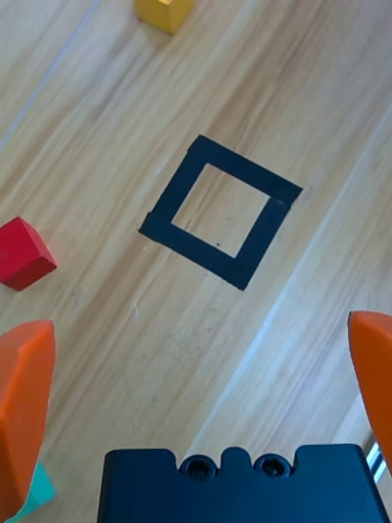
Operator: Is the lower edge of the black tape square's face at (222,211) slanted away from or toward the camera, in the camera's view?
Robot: Toward.
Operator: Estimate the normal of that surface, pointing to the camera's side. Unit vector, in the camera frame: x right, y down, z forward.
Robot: x=-0.04, y=-0.24, z=-0.97
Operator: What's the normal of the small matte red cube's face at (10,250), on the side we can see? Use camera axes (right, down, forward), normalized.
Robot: x=-0.07, y=-0.25, z=-0.96
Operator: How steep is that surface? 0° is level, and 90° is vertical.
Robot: 2 deg.
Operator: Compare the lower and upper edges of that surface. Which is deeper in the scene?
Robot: Upper.
